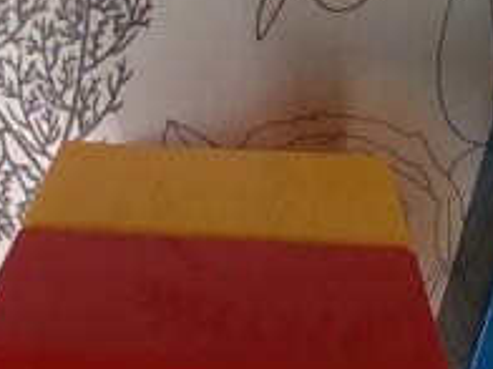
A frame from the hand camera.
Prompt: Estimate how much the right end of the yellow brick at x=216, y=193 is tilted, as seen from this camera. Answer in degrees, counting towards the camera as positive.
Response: -2

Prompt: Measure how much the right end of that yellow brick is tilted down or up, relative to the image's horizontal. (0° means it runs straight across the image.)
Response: Down by 2°

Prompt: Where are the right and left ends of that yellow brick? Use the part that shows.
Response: x=410, y=199 and x=24, y=187

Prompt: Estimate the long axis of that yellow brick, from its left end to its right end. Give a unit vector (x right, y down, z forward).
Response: x=1.00, y=0.03, z=0.06

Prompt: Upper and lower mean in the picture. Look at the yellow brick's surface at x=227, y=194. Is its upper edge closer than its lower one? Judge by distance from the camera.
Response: Nope

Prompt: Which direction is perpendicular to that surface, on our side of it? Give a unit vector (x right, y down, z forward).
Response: x=0.05, y=-0.92, z=-0.39

